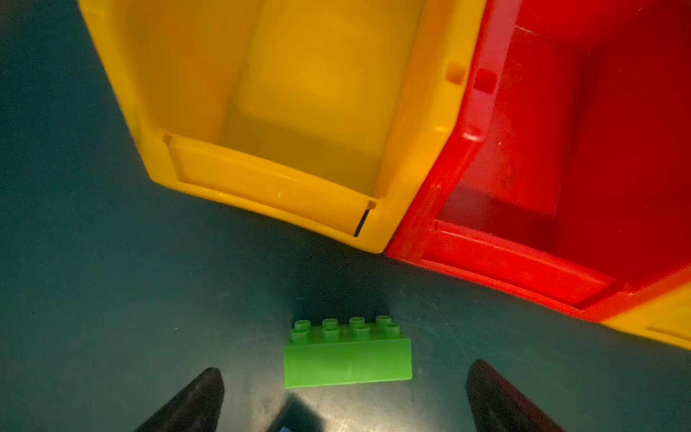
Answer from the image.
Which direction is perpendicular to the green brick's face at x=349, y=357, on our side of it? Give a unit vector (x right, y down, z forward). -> x=0.06, y=-0.15, z=-0.99
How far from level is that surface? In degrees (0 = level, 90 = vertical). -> 4 deg
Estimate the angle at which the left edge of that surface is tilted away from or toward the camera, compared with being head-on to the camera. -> 4 deg toward
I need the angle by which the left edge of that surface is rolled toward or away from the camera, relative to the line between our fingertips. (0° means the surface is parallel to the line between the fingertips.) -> 2 deg toward
